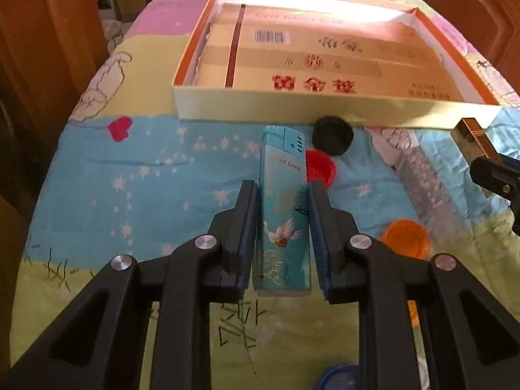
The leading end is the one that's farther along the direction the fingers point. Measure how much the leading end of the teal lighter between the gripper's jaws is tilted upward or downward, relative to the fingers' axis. 34 deg upward
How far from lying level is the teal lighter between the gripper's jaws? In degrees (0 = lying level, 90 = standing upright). 4 deg
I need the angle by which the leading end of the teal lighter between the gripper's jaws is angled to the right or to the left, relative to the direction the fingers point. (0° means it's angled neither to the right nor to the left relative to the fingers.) 1 deg to the left
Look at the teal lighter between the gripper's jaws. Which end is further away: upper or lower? the upper end
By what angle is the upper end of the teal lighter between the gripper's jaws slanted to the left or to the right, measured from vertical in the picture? 1 deg to the left
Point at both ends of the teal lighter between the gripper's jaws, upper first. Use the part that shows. (281, 126) and (283, 295)
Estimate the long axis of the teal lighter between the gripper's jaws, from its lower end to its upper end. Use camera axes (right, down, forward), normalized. x=0.03, y=-0.91, z=0.41
